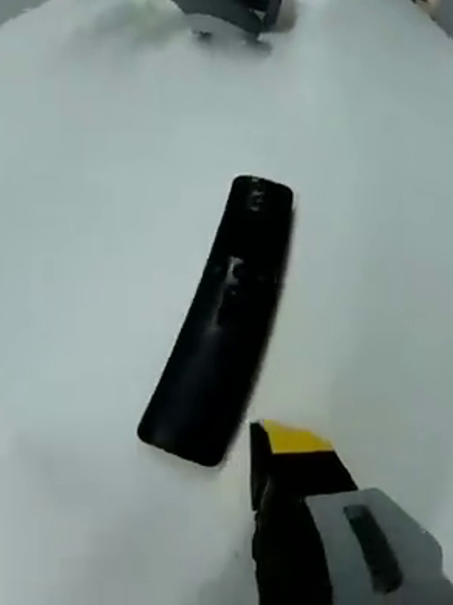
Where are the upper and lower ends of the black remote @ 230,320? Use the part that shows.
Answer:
267,180 and 174,454
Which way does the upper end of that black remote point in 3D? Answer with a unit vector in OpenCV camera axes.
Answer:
x=0.29, y=-0.87, z=0.39
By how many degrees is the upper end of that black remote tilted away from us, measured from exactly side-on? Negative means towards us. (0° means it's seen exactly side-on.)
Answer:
25
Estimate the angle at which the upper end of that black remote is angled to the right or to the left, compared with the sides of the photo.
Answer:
19 degrees to the right.
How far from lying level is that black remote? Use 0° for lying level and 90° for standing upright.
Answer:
1 degree.
